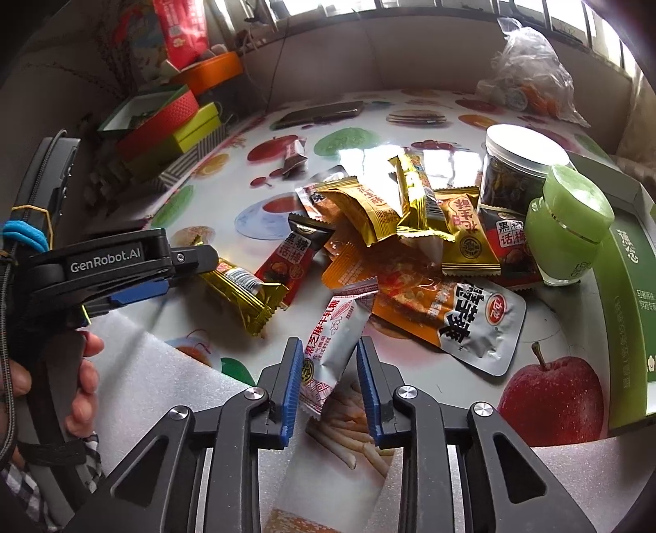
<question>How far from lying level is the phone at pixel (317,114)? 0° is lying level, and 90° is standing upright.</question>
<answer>1 deg</answer>
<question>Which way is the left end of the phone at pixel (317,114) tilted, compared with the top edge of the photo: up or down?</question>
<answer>down</answer>
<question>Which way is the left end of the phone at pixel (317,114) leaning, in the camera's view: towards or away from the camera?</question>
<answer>away</answer>
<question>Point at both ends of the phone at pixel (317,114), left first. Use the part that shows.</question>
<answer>(270,124) and (364,108)</answer>
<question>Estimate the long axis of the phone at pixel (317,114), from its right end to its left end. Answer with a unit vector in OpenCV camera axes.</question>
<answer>(-0.93, -0.05, 0.35)</answer>
